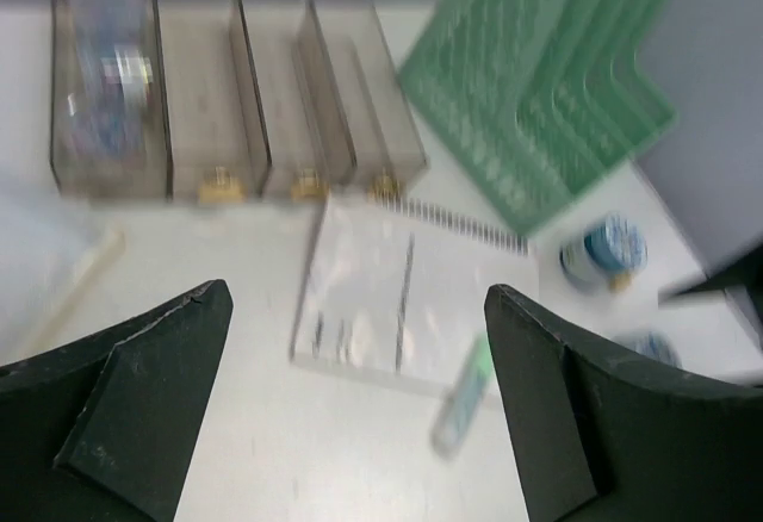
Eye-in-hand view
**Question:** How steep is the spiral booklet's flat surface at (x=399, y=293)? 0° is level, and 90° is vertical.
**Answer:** 5 deg

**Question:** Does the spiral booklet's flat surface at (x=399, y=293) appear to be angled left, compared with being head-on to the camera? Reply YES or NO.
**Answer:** NO

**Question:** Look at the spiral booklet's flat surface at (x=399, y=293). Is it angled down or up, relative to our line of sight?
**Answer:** up

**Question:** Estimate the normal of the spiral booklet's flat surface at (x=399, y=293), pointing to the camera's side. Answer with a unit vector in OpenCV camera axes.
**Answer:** [0.40, -0.30, -0.87]

